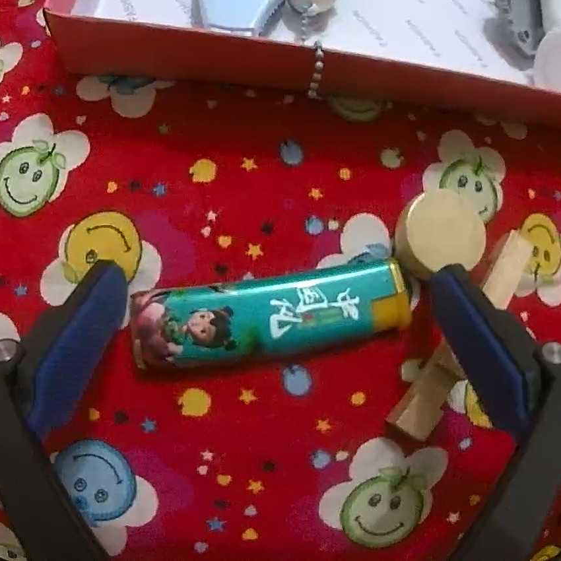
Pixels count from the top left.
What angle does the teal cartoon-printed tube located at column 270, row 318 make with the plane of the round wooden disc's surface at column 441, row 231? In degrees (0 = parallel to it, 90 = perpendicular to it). 5°
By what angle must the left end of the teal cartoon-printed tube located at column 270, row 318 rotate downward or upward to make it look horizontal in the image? turn it upward by 11°
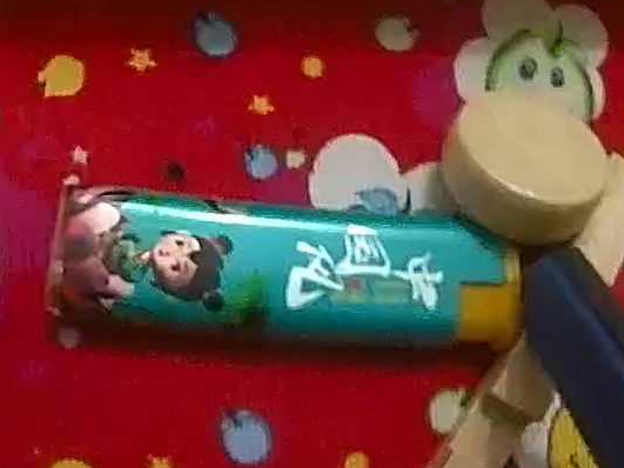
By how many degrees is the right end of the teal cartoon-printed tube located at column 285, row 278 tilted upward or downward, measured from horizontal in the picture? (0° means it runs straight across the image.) downward by 5°
